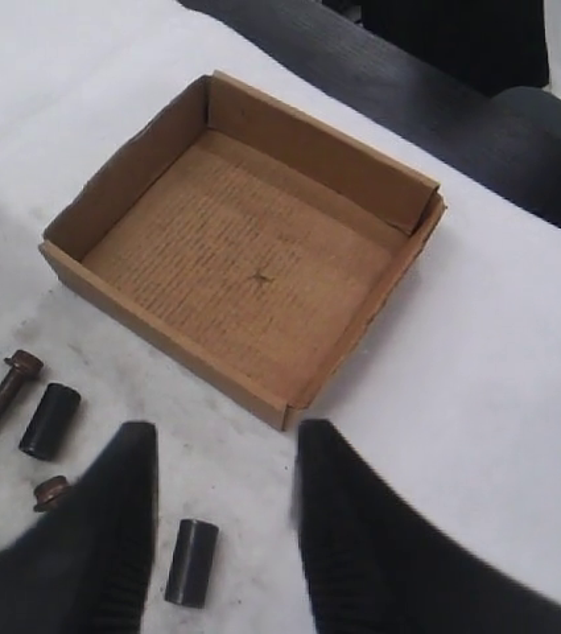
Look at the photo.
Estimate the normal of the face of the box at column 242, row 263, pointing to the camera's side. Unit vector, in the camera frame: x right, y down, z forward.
(0.09, -0.43, -0.90)
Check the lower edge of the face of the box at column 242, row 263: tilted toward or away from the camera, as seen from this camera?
toward
